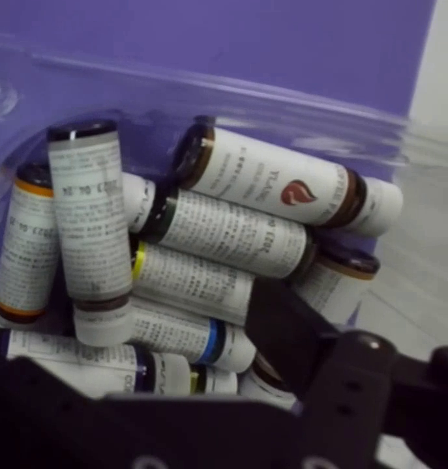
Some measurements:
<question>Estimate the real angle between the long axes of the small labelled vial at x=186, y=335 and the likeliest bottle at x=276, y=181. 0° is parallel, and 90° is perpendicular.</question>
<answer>2°</answer>
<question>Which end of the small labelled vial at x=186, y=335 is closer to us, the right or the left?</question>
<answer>the left end</answer>
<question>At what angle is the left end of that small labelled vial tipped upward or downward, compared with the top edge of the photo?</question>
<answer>upward by 16°</answer>
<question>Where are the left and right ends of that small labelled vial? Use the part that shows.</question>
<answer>x=124, y=317 and x=254, y=355</answer>
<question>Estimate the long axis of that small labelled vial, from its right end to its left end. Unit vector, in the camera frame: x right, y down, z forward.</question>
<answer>(-0.86, -0.29, -0.43)</answer>
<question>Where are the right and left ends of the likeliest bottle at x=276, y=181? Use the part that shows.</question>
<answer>x=396, y=218 and x=174, y=150</answer>
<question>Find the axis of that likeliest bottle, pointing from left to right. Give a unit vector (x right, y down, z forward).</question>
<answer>(0.87, 0.28, 0.40)</answer>
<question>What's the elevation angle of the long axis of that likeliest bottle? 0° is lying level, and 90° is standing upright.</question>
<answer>0°</answer>
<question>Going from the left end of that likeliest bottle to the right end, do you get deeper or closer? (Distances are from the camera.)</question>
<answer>deeper</answer>
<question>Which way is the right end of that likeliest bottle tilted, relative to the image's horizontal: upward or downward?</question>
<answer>downward</answer>
